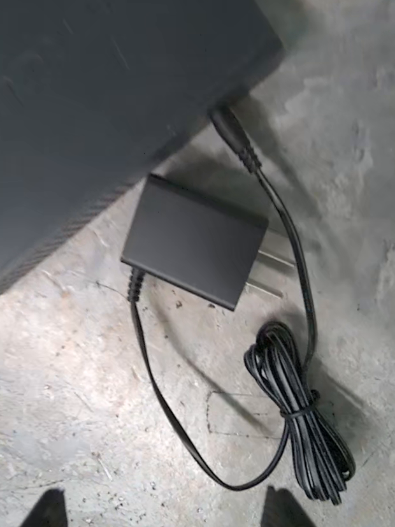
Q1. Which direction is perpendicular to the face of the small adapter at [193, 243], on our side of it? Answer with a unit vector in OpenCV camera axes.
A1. x=-0.13, y=0.16, z=-0.98

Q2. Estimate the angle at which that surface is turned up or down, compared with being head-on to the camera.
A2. down by 7 degrees

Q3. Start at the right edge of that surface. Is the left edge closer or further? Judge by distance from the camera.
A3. further

